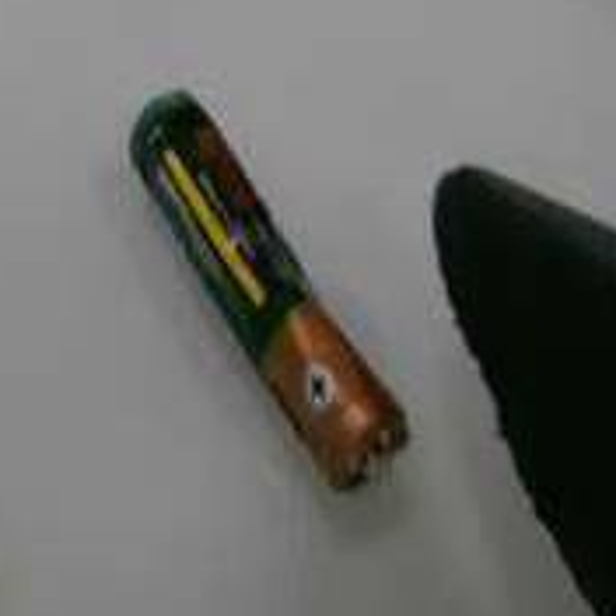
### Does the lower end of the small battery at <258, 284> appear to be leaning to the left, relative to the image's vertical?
no

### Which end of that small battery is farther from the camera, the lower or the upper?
the upper end

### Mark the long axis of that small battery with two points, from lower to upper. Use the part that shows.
<372, 474> and <150, 105>

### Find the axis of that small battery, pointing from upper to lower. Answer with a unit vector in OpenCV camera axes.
(0.58, 0.72, -0.38)

